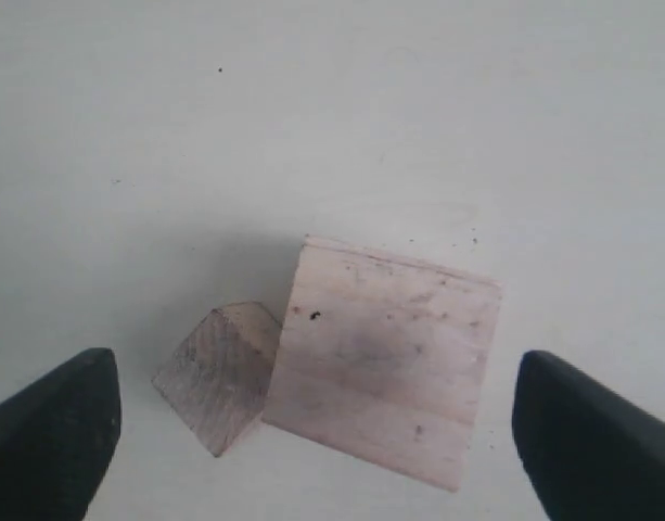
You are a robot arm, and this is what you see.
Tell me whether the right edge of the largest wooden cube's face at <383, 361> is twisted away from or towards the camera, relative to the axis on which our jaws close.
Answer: Towards
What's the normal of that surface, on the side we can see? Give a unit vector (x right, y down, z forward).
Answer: x=-0.21, y=-0.05, z=-0.98
